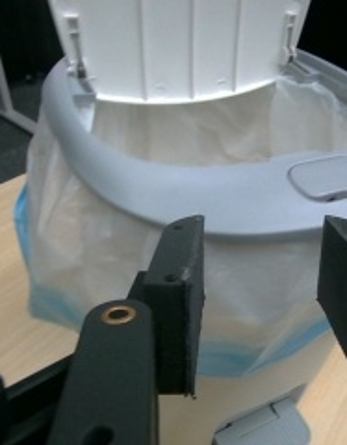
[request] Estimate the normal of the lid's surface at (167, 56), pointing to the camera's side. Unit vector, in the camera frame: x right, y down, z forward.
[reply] (0.36, 0.53, -0.77)
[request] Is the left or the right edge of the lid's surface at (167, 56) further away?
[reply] Right
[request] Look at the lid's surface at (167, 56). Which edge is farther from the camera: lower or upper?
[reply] Lower
